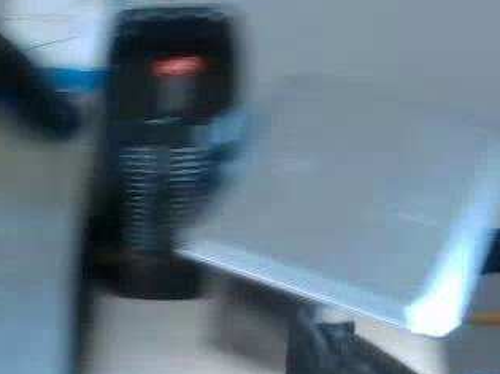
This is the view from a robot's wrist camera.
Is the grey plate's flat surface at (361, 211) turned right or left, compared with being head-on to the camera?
Right
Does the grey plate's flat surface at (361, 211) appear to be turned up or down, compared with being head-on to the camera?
Up
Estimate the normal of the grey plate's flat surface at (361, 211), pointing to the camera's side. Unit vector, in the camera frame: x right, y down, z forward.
[0.07, -0.72, -0.69]
